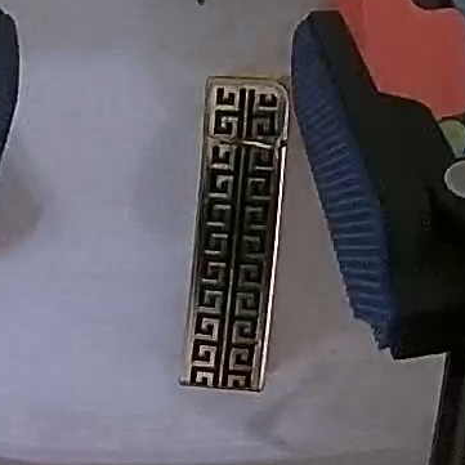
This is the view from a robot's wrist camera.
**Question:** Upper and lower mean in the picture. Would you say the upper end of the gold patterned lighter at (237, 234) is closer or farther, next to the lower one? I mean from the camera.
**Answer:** Closer.

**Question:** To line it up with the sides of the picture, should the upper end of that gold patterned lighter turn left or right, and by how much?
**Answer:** Turn it left by 6°.

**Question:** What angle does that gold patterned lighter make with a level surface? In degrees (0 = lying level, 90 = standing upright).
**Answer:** 1°.

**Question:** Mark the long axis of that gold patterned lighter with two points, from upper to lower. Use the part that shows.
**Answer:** (250, 75) and (219, 391)

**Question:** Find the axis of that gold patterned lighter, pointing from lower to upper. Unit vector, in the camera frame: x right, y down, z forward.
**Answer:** [0.08, -0.99, -0.13]

